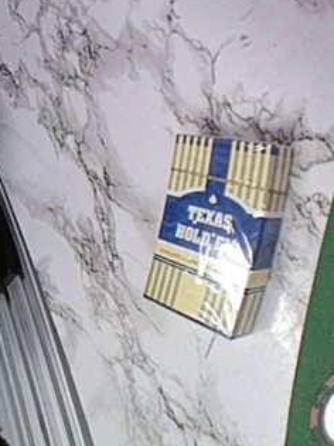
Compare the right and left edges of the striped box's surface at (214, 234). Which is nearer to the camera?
Right
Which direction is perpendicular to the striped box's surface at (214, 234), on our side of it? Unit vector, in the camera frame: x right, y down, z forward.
[-0.64, -0.03, -0.77]
